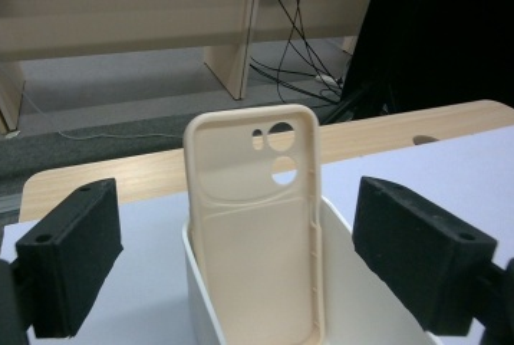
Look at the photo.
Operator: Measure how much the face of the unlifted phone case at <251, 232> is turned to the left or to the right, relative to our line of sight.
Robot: 23° right
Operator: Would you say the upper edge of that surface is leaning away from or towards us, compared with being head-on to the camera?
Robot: towards
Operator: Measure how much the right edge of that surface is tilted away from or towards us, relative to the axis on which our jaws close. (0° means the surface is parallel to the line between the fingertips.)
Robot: 14° away
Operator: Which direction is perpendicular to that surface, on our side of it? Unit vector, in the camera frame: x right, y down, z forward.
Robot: (0.38, 0.16, -0.91)
